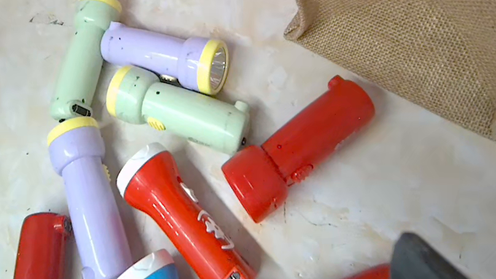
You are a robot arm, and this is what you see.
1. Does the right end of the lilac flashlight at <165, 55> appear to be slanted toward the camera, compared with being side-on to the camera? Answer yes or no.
yes
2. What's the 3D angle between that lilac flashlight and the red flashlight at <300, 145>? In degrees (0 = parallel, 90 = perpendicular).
60 degrees
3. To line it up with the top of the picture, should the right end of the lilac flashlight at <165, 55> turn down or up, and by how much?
turn it up by 16 degrees
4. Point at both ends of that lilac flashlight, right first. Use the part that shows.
<227, 72> and <102, 37>
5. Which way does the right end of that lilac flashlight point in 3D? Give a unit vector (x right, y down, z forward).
(0.91, 0.28, -0.30)
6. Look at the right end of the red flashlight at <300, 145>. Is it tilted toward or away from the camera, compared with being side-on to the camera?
away
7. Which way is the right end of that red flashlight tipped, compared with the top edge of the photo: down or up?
up
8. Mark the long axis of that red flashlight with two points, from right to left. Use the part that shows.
<364, 91> and <237, 197>
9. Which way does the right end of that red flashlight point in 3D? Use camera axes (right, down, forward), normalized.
(0.79, -0.59, 0.18)
